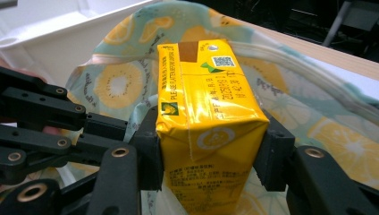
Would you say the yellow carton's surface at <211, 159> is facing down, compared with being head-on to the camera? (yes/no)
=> yes
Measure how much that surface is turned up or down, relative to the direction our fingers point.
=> 16° down
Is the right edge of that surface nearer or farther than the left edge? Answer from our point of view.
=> farther
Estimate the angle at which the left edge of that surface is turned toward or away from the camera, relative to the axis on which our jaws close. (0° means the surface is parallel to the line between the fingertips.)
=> 5° toward the camera
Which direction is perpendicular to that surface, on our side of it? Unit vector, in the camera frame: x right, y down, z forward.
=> [0.09, 0.56, -0.82]
